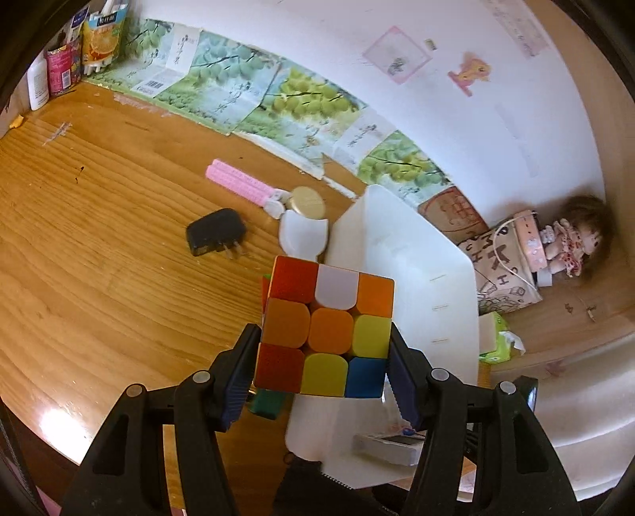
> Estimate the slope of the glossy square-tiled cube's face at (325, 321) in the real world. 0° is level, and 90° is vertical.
22 degrees
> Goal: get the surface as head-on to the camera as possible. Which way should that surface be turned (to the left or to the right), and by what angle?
Turn it 11 degrees left
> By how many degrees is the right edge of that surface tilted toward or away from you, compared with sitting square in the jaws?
9 degrees away
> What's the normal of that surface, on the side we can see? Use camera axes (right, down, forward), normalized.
x=0.16, y=-0.26, z=-0.95
